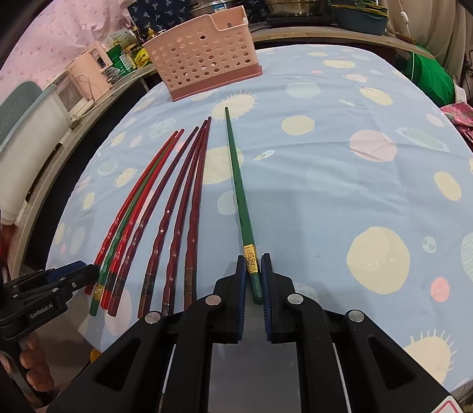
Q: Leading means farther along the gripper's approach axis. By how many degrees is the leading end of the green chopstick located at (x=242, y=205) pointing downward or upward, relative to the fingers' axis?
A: upward by 42°
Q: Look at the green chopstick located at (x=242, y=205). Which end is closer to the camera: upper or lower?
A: the lower end
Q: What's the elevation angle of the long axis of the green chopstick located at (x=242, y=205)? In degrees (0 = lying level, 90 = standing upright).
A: 1°
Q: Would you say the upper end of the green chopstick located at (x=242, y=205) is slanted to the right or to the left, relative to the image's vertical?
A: to the left
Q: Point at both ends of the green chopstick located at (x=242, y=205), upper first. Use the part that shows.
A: (x=226, y=106) and (x=259, y=304)
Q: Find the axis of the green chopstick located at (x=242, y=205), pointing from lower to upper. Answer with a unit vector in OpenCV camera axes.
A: [-0.12, -0.80, 0.59]
